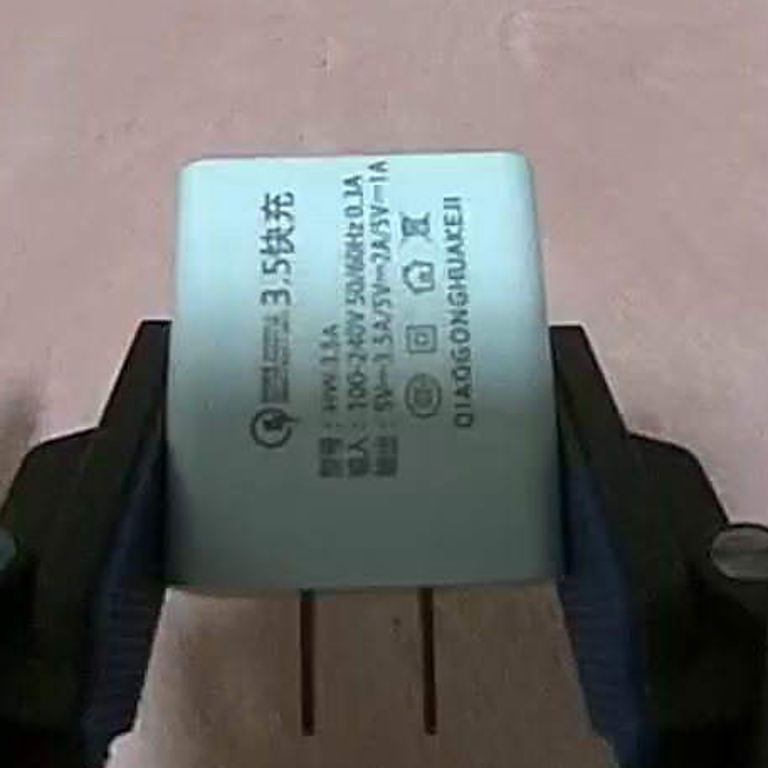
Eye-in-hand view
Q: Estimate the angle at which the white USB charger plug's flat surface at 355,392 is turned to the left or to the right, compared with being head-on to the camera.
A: to the left by 2°
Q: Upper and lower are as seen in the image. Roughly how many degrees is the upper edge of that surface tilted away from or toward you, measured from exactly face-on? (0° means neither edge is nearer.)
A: away from me by 10°
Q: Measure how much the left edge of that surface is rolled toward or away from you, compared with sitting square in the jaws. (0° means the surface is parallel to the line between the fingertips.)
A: away from me by 2°
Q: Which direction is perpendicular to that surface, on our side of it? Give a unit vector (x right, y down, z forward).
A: x=0.00, y=-0.19, z=-0.98
